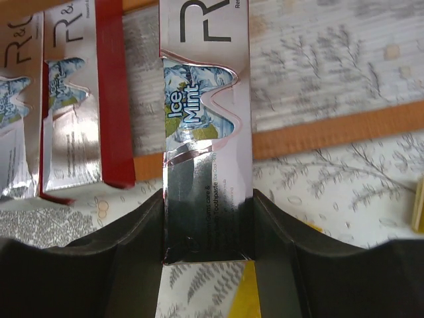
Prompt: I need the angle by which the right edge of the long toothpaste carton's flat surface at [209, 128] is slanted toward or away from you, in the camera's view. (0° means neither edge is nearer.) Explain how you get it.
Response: Normal (right, down, forward): (0.03, -0.08, -1.00)
Result: 1 deg away from me

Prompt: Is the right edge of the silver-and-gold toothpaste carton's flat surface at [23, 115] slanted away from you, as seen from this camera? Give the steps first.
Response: Normal (right, down, forward): (-0.19, -0.22, -0.96)
Result: no

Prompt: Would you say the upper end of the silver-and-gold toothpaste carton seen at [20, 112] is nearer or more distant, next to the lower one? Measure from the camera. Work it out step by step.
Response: Ends: upper [25, 8]; lower [15, 209]
Axis, lower to upper (right, down, forward): (-0.13, -0.96, 0.25)
Result: more distant

